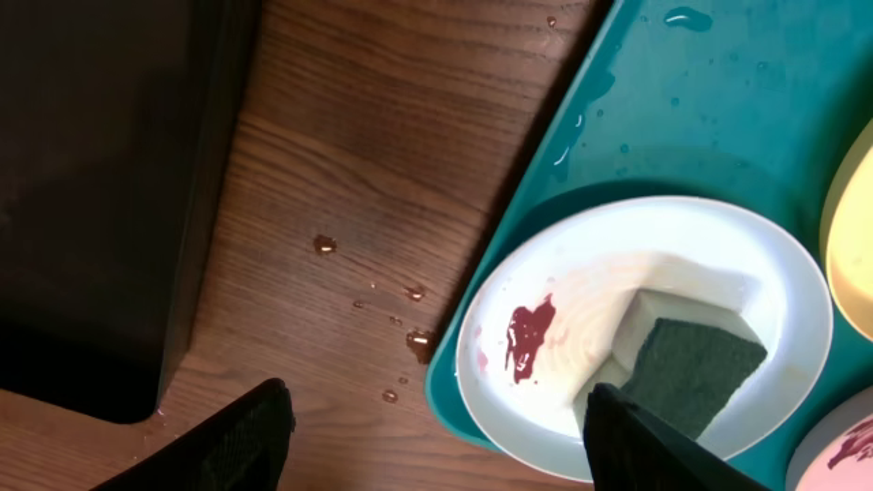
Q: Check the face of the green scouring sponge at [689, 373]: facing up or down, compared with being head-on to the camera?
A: Down.
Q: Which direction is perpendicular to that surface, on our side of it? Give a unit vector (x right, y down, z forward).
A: (-0.07, 0.37, -0.92)
